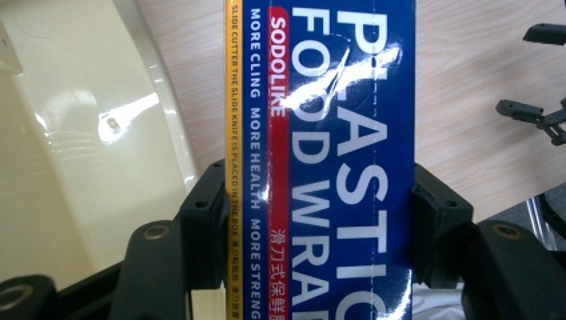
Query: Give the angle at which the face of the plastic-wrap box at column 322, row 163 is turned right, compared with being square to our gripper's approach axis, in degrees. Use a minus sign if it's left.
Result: 6
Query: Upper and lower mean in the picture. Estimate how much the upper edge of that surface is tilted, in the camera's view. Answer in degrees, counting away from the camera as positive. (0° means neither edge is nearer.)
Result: -1
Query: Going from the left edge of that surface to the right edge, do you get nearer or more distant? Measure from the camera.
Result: More distant
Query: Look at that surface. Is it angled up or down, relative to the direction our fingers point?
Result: Up
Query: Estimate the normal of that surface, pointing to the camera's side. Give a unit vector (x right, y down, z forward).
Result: x=0.10, y=0.00, z=-1.00
